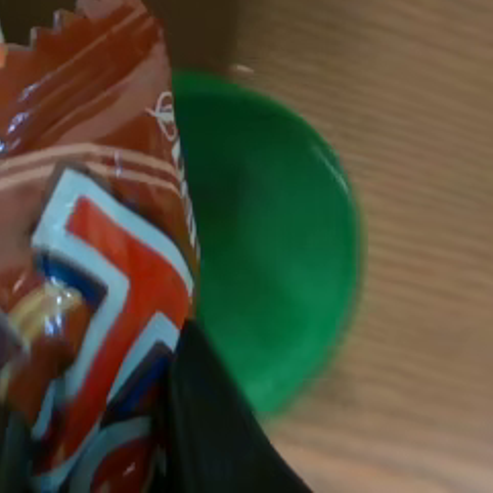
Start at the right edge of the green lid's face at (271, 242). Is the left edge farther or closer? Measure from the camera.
Closer.
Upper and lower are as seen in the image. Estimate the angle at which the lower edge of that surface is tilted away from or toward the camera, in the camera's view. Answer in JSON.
{"direction": "away", "degrees": 18}
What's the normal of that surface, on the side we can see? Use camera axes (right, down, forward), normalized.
[0.40, 0.28, -0.87]
